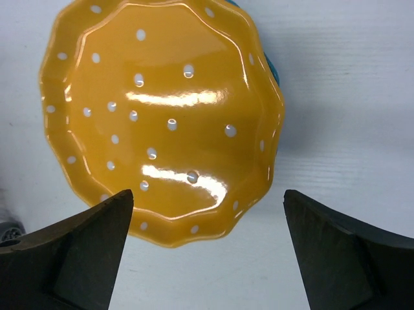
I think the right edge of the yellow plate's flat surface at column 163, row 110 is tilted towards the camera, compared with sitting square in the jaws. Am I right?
yes
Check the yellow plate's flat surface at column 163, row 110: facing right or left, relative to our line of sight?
left
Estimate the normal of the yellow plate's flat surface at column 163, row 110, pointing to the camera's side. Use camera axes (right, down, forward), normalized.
x=-0.32, y=0.26, z=-0.91
